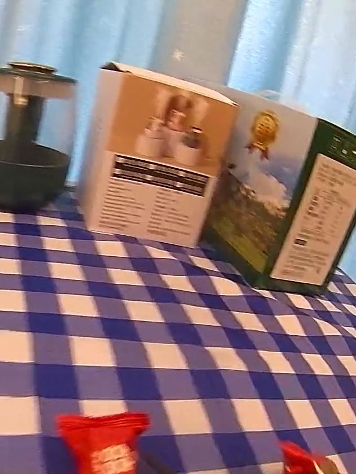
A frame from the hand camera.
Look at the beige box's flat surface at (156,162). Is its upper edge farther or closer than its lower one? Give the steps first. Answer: Normal (right, down, forward): (0.29, 0.40, -0.87)
Result: Closer.
